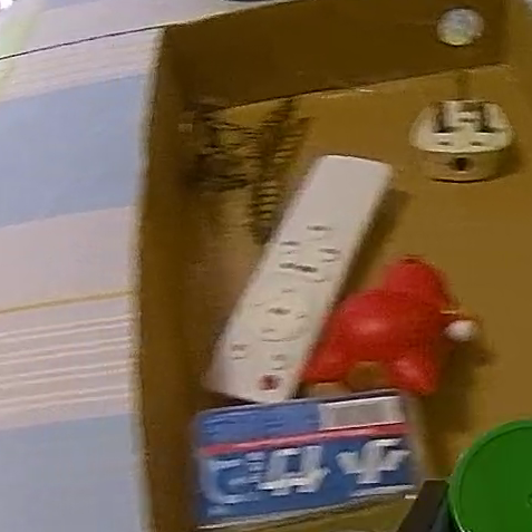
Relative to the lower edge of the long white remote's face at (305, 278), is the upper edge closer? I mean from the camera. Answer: Nope.
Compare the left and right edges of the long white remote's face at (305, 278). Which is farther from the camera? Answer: The left edge.
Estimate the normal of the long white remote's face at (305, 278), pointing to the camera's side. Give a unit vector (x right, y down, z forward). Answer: (-0.20, -0.67, -0.72)
